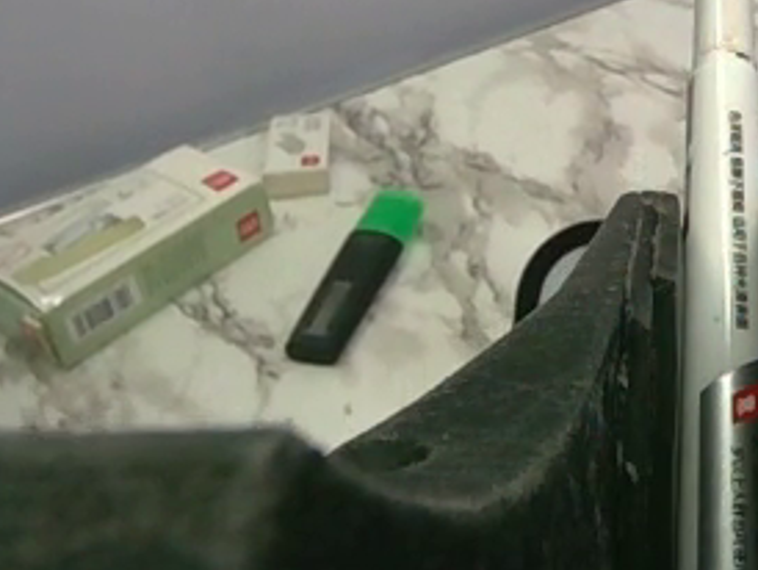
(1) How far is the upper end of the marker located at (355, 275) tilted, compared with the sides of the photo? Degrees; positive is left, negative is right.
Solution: -32
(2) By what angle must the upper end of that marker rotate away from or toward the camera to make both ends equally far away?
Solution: Turn it toward the camera by 41°.
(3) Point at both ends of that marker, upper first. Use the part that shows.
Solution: (408, 192) and (300, 363)
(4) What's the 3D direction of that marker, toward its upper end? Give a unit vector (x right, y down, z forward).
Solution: [0.37, -0.66, 0.65]
